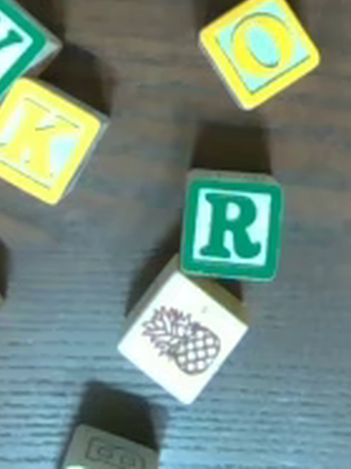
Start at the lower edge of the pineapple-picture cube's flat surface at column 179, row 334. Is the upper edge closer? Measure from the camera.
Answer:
Yes
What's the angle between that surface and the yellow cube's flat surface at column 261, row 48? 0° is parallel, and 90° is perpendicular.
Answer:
0°
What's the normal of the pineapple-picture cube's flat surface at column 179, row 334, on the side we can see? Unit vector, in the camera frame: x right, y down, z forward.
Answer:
x=0.00, y=0.17, z=-0.98
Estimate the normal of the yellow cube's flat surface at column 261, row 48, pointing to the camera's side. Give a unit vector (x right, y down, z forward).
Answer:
x=0.00, y=0.17, z=-0.99
